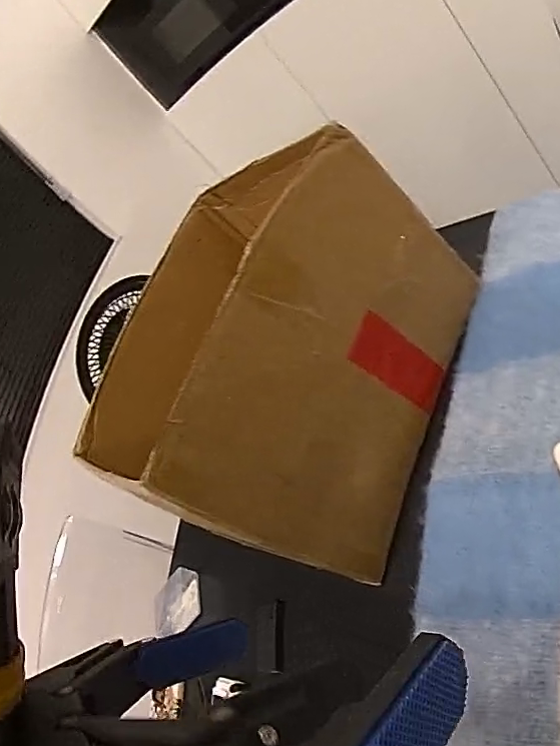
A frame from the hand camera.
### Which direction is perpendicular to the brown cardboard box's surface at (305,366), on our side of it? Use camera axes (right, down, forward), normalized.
[0.52, -0.01, -0.85]

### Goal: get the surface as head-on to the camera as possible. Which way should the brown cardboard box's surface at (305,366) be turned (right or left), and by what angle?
Turn it left by 34°

